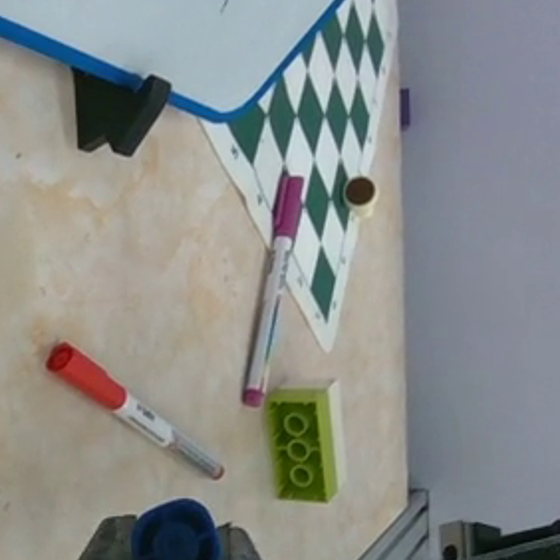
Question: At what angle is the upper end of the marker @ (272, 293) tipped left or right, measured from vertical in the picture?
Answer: 11 deg right

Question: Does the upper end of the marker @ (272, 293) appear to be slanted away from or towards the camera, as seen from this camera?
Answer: away

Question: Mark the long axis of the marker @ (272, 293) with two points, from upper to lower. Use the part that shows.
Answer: (294, 175) and (251, 406)

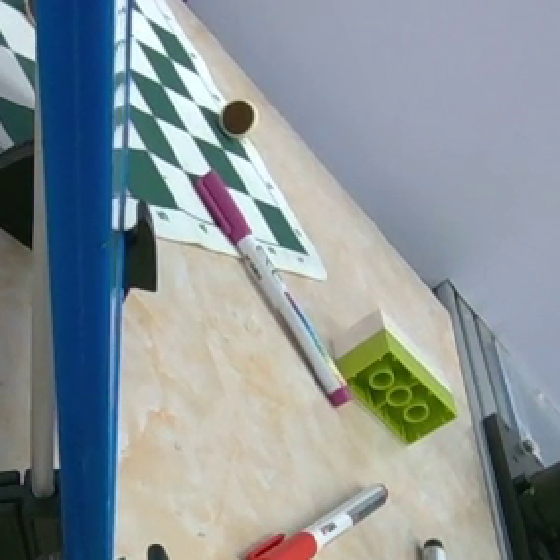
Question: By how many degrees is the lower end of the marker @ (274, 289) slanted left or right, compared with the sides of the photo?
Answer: 33 deg right

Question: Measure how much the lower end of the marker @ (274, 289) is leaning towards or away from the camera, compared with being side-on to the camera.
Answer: 12 deg towards

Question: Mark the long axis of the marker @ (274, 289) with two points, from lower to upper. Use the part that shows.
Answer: (346, 402) and (200, 175)

